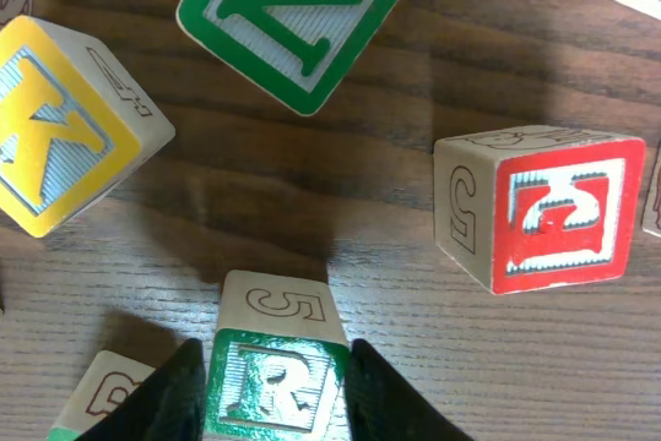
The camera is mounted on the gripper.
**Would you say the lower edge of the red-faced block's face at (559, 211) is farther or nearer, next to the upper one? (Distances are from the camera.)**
farther

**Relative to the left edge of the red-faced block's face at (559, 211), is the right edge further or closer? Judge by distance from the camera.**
further

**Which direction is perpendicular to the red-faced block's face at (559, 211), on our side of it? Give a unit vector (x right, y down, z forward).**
x=0.14, y=0.31, z=-0.94

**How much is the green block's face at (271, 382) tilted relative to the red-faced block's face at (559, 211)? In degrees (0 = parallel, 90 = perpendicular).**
10°

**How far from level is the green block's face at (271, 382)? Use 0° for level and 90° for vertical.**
10°

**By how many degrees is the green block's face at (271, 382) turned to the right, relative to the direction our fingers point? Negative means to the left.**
1

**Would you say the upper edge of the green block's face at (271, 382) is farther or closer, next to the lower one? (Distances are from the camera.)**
closer

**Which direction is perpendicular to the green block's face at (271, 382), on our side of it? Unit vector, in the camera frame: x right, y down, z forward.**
x=0.17, y=0.14, z=-0.98

